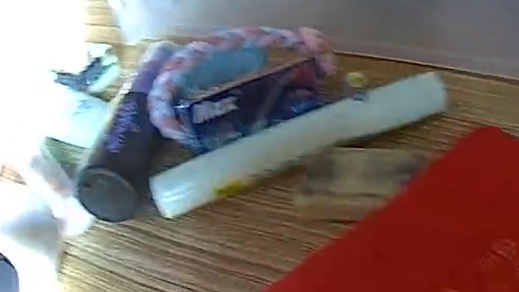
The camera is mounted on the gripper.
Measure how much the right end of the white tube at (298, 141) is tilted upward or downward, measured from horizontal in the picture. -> 22 degrees up
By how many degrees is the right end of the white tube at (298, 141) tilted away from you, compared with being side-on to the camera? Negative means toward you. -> 5
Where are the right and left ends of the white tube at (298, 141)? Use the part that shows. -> (444, 85) and (155, 203)
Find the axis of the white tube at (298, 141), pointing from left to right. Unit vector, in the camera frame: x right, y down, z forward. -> (0.93, -0.37, 0.01)
